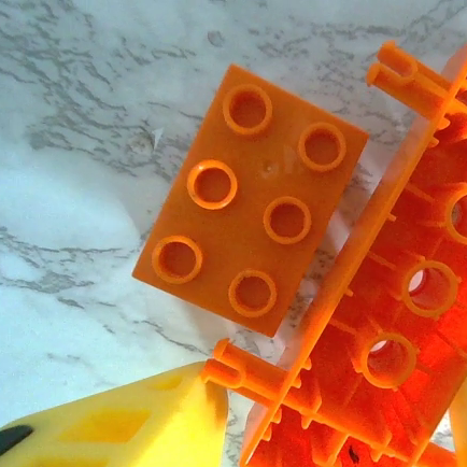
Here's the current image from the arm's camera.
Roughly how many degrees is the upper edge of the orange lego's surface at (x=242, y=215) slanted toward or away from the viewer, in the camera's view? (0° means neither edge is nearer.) 0°
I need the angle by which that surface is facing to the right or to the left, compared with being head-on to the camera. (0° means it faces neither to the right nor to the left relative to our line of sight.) 7° to the left
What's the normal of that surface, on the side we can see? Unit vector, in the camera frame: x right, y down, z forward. (-0.14, 0.04, -0.99)
